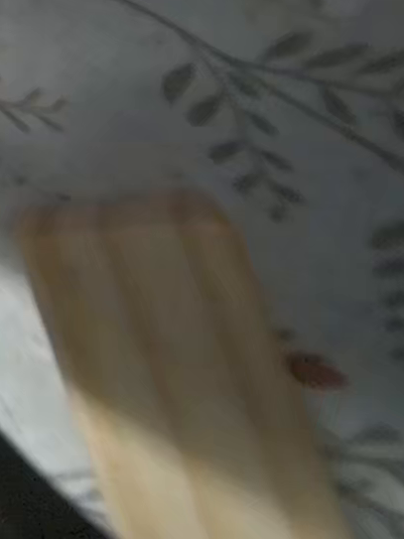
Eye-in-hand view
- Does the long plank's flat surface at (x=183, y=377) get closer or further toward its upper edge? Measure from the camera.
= closer
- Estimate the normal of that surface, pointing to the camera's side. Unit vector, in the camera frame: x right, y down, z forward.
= [0.18, 0.34, -0.92]
